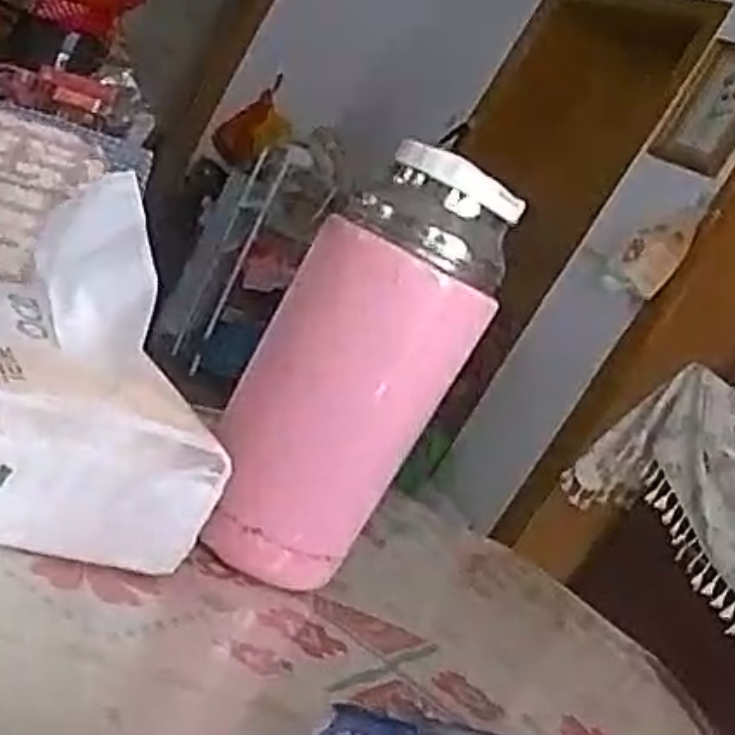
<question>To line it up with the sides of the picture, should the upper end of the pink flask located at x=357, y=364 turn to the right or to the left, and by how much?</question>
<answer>turn it to the left by 27°</answer>
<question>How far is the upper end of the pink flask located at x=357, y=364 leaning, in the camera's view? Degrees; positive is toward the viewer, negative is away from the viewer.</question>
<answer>4</answer>
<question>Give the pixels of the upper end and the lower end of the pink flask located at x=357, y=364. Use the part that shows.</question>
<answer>x=464, y=158 and x=250, y=576</answer>
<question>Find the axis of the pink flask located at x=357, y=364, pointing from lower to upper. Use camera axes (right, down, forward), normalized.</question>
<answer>(0.45, -0.89, -0.07)</answer>
